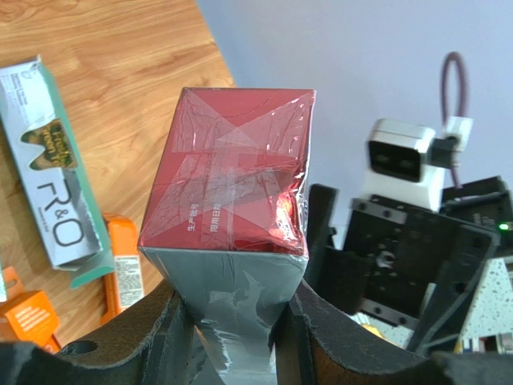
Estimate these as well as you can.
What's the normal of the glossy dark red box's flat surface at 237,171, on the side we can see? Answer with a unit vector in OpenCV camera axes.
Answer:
[-0.04, -0.58, -0.82]
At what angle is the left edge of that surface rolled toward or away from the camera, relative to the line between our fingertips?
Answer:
away by 5°
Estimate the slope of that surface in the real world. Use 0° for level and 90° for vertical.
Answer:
59°
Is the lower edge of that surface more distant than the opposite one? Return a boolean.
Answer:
false
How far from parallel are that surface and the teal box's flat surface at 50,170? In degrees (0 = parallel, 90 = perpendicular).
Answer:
36°
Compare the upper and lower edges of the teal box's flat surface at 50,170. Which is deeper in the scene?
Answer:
upper
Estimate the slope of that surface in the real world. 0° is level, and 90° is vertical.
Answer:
41°
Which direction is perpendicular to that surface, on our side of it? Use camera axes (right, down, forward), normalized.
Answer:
[0.33, -0.09, -0.94]
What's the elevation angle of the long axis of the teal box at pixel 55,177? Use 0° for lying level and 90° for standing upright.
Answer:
0°
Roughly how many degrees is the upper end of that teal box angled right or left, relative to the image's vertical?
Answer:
left by 18°
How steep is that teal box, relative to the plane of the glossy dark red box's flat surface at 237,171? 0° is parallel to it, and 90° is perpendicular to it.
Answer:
35°
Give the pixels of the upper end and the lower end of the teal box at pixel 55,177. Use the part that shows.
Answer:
17,60 and 90,282
